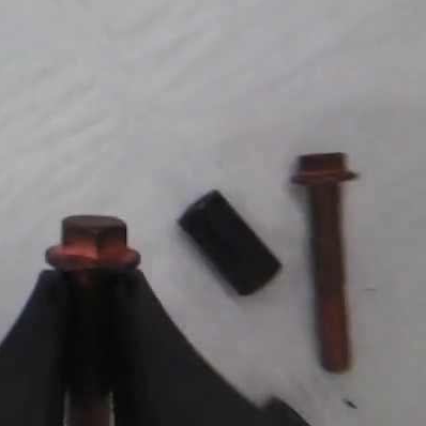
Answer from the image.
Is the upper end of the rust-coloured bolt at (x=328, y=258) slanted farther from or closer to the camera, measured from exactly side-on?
closer to the camera
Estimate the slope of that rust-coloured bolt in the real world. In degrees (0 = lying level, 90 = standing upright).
4°
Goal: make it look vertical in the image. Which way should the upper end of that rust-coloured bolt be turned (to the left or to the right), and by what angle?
turn it 4° to the right
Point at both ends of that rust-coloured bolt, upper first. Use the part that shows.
(x=320, y=153) and (x=336, y=371)
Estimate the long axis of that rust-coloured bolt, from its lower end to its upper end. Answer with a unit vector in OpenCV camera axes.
x=-0.07, y=-0.97, z=-0.23
